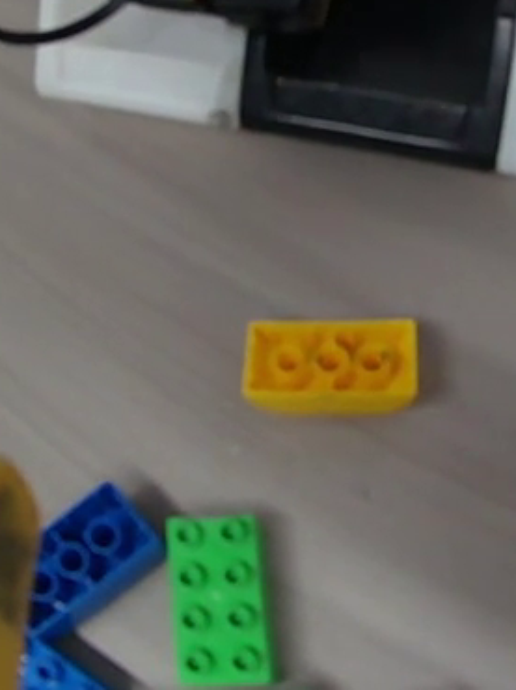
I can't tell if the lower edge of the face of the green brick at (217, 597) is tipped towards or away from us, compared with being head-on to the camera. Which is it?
towards

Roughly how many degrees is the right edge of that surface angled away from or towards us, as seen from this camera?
12 degrees towards

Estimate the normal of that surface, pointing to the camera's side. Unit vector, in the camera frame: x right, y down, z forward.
[-0.14, -0.48, -0.87]

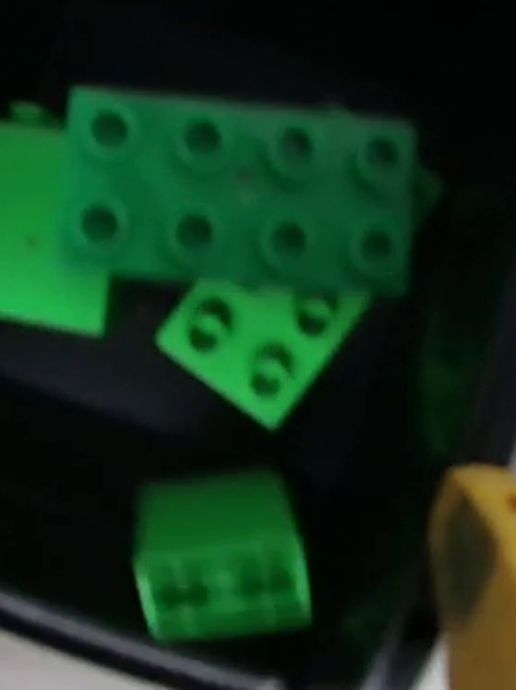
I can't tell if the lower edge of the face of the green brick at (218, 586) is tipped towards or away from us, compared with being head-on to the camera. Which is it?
away

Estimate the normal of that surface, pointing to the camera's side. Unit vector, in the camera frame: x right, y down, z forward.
[0.00, 0.11, -0.99]

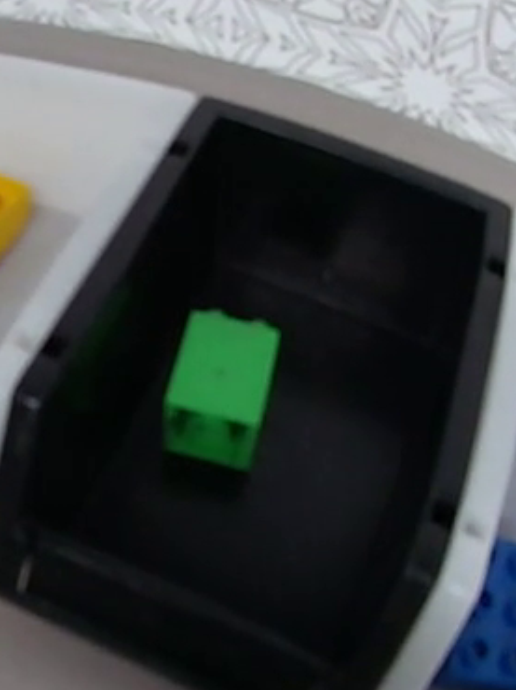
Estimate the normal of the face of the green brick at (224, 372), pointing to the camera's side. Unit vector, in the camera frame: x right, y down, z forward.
[0.11, -0.57, -0.81]

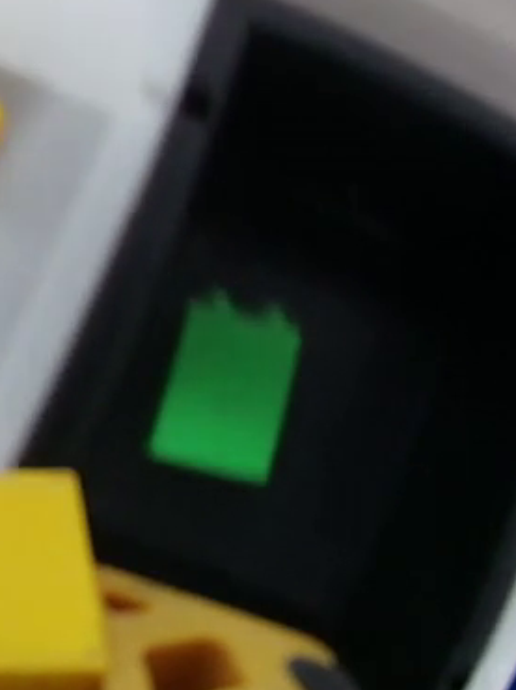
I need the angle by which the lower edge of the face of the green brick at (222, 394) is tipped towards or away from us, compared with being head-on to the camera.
3 degrees towards

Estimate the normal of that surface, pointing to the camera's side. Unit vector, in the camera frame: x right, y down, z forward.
[0.25, -0.11, -0.96]

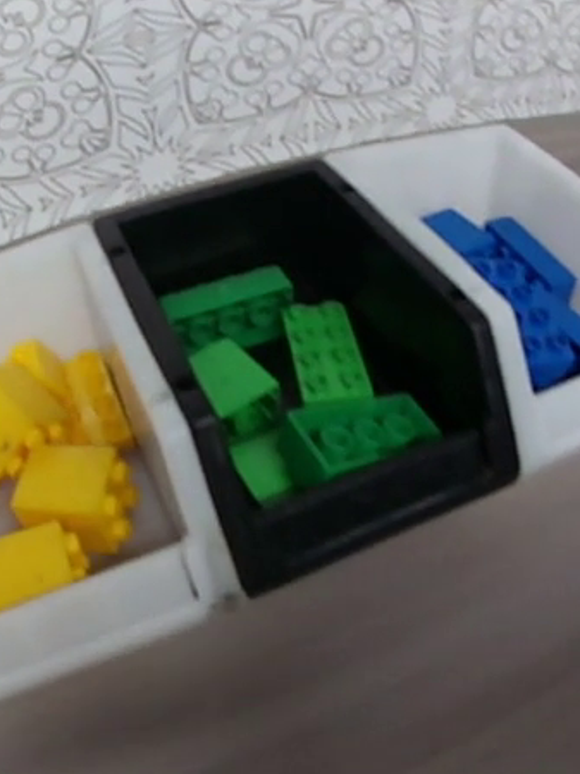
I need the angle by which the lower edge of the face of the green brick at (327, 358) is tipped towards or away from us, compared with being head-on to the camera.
44 degrees towards

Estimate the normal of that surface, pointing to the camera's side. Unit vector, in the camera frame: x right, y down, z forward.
[-0.03, -0.66, -0.75]

